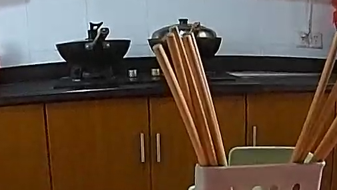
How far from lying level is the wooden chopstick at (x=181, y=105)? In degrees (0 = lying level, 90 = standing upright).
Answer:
61°
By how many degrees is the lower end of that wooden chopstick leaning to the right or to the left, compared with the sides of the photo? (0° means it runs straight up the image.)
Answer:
to the right by 21°
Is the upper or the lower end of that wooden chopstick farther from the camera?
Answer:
the lower end
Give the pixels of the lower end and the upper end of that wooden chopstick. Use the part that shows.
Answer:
(x=204, y=166) and (x=156, y=44)
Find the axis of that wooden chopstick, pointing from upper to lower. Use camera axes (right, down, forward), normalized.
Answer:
x=0.34, y=0.83, z=0.44
